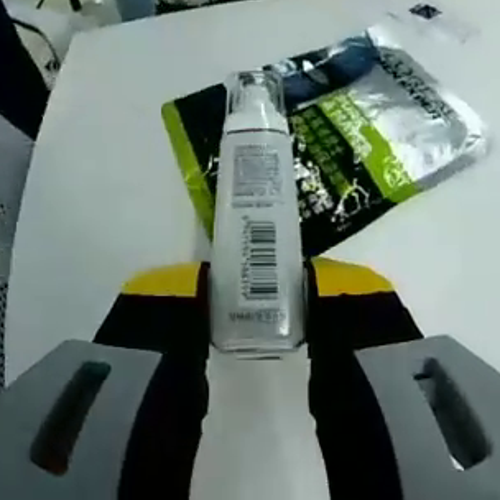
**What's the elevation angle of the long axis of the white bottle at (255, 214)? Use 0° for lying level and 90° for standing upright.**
1°

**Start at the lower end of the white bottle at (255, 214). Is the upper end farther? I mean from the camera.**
yes

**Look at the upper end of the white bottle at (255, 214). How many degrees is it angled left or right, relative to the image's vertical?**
0°

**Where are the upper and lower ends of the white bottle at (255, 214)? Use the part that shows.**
(254, 71) and (256, 356)

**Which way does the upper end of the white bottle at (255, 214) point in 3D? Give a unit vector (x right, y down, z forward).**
(0.00, -0.94, 0.35)

